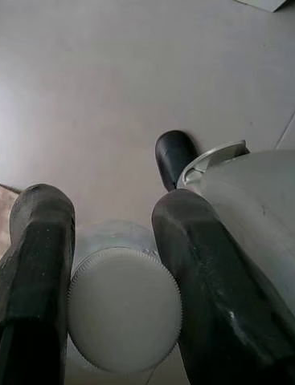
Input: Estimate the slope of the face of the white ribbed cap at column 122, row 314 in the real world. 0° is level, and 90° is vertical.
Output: 23 degrees.
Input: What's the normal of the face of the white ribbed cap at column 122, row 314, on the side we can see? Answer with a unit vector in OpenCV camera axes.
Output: [0.15, -0.12, -0.98]
